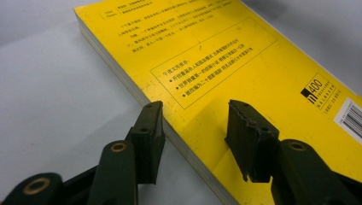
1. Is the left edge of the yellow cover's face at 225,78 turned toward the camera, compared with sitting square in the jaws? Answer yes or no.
yes
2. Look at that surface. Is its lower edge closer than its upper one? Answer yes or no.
yes
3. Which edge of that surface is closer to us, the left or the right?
left
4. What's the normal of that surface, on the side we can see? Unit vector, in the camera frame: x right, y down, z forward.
[0.22, -0.45, -0.87]
